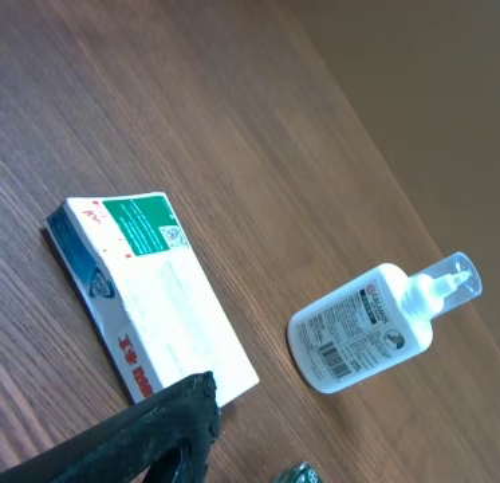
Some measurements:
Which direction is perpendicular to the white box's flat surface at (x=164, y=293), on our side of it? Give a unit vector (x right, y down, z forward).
[0.59, -0.44, -0.68]
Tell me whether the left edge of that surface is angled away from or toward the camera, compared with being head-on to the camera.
Toward
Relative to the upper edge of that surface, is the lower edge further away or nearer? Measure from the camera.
Nearer
